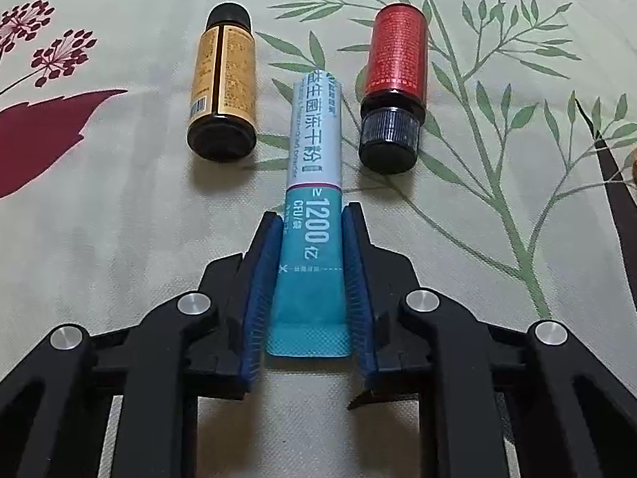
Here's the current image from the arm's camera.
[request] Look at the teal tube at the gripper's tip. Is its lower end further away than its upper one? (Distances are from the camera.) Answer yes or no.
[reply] no
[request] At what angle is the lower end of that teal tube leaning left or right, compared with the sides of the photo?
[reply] 3 degrees left
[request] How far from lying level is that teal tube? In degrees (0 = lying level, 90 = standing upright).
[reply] 2 degrees
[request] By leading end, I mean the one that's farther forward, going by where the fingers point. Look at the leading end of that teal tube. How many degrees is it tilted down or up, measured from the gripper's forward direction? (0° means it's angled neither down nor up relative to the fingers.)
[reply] 37 degrees up
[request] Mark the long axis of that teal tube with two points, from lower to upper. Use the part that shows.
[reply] (306,357) and (322,70)
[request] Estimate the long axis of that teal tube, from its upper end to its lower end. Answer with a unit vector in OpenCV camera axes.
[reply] (-0.05, 0.93, -0.37)
